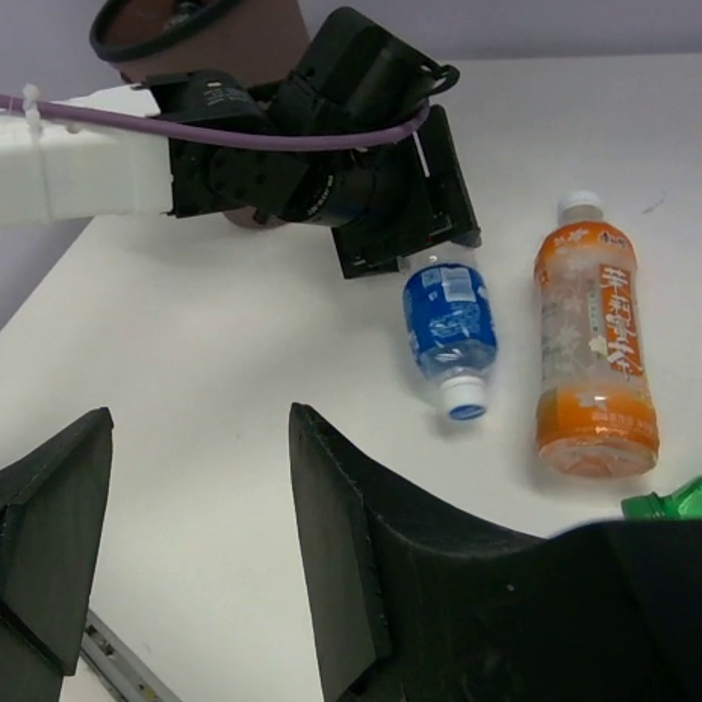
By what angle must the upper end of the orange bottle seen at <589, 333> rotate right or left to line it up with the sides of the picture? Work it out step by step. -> Ends: upper <580, 191>; lower <597, 477>
Result: Turn it right by 3 degrees.
